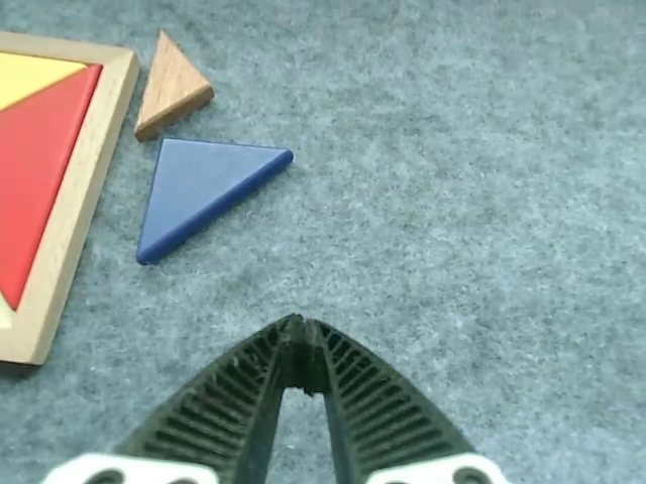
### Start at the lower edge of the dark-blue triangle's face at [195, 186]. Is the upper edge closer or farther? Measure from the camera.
farther

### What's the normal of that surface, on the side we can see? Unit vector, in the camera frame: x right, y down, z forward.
(0.03, -0.33, -0.94)

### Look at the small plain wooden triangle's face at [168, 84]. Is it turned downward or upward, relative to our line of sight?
up

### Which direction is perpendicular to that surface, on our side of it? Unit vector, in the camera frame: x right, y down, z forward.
(0.01, -0.33, -0.94)

